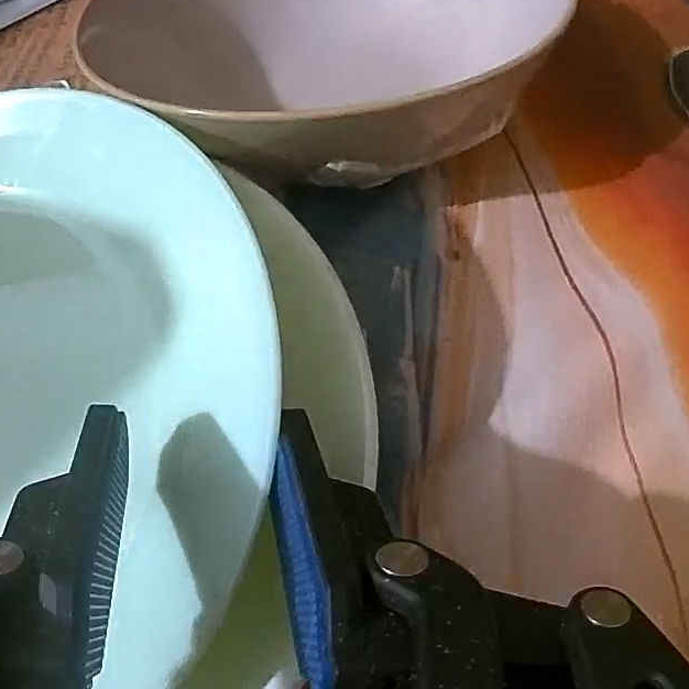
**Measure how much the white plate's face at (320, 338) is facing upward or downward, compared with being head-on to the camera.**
32° up

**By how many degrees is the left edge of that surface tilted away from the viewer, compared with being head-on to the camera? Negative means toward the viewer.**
0

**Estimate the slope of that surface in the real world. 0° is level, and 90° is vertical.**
8°

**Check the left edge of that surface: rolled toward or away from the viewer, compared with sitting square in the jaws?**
Away

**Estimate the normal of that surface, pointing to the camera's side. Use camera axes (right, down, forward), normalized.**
(0.03, -0.52, -0.85)

